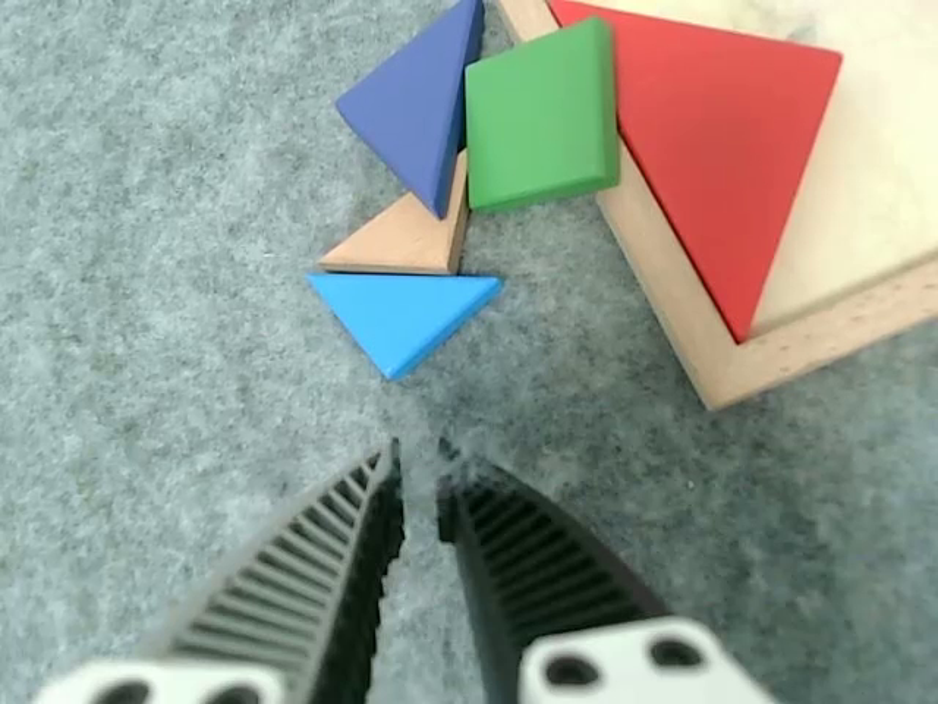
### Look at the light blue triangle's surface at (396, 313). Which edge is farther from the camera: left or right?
Left.

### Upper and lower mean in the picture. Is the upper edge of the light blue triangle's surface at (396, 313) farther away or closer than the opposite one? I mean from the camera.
Farther away.

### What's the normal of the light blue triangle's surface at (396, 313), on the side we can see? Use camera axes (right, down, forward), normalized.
(-0.23, -0.19, -0.95)

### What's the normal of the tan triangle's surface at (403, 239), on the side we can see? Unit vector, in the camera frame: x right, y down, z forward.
(-0.33, -0.33, -0.88)

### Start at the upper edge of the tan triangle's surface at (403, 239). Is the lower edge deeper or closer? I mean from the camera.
Closer.

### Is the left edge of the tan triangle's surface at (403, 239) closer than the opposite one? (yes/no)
No.

